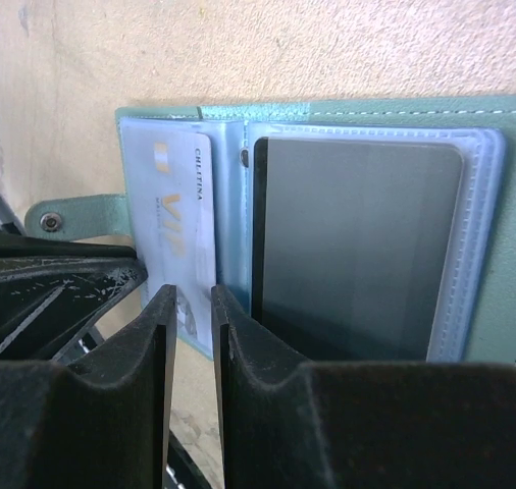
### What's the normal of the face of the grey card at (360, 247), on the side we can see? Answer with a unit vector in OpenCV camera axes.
x=-0.66, y=0.21, z=-0.72

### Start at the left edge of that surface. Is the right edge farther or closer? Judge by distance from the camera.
closer

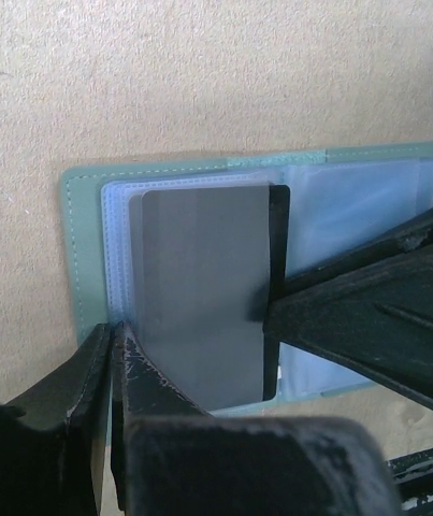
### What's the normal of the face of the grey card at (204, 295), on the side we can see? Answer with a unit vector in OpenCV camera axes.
x=0.39, y=0.16, z=-0.91

